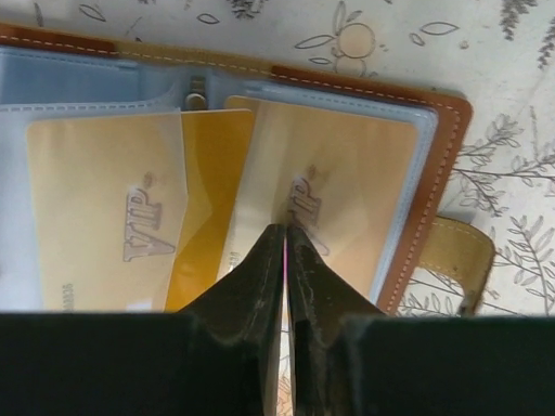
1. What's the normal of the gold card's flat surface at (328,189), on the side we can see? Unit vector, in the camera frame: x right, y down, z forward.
(-0.02, 0.51, -0.86)
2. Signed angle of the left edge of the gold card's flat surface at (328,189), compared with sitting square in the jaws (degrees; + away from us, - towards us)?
0
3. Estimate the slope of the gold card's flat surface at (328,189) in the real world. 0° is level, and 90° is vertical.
6 degrees
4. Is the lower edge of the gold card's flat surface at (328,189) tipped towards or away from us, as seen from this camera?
away from us
